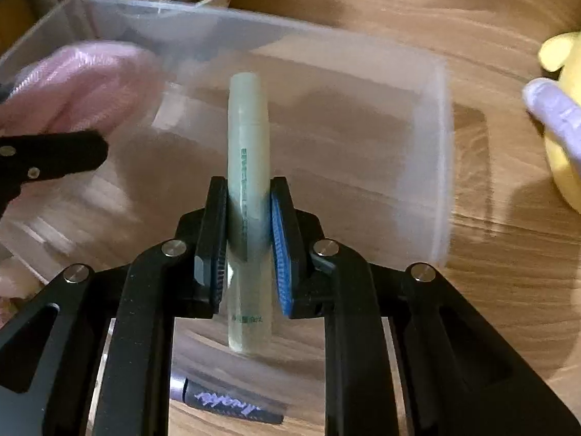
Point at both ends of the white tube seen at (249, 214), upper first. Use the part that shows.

(248, 72) and (249, 353)

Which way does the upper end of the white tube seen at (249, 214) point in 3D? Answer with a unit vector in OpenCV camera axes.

(-0.03, -1.00, 0.03)

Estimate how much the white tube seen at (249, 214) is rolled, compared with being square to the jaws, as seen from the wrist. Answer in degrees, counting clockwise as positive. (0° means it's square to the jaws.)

0

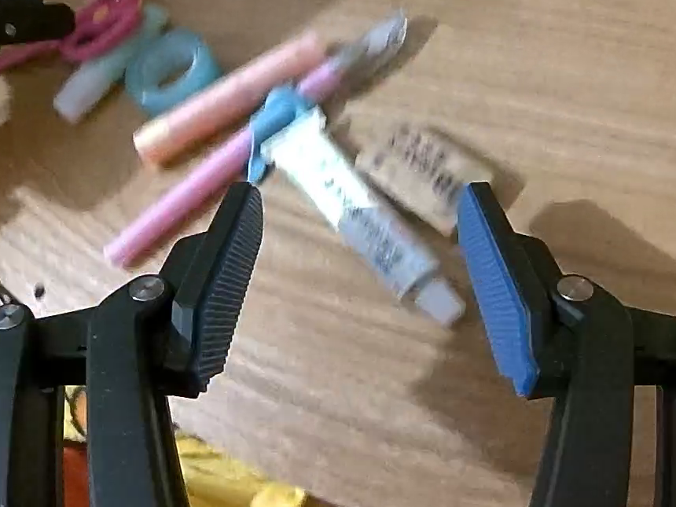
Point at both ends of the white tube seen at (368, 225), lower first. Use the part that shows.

(456, 320) and (284, 126)

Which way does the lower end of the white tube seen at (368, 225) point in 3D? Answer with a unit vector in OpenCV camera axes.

(0.55, 0.71, -0.44)

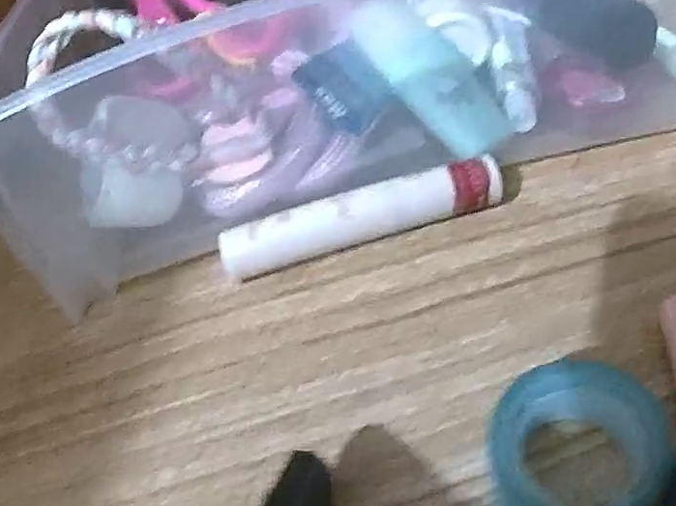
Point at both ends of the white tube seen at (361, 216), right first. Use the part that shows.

(504, 175) and (220, 262)

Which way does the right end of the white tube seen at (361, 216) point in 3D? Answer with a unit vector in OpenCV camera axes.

(0.96, -0.30, 0.01)

